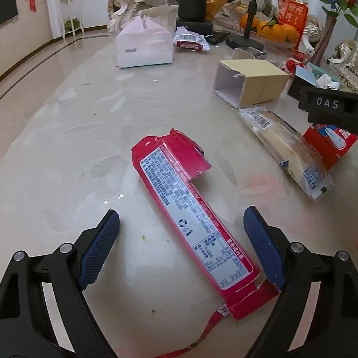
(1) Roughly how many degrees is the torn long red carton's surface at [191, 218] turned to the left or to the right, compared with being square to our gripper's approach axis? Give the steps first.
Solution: Normal (right, down, forward): (-0.27, -0.23, -0.94)
Fingers: (0.00, -0.33, 0.94)
Result: to the left by 19°
